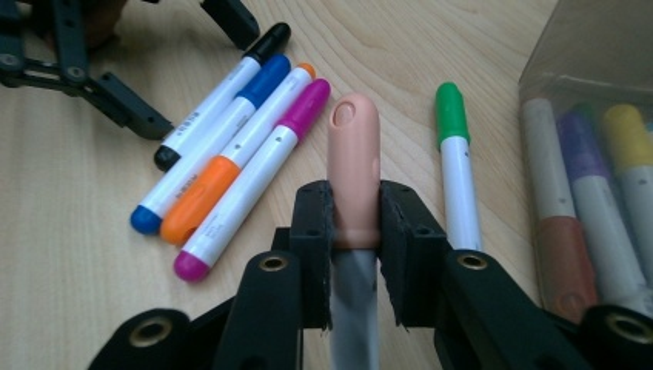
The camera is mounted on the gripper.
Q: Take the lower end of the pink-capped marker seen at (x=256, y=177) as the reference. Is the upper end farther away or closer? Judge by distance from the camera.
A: Farther away
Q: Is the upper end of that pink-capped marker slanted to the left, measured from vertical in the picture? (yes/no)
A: No
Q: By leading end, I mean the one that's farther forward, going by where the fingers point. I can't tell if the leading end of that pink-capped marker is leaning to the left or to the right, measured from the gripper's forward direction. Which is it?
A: To the right
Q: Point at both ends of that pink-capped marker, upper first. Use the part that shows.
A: (x=326, y=81) and (x=182, y=278)
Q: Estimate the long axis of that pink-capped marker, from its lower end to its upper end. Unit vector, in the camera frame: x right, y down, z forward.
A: [0.44, -0.75, 0.49]
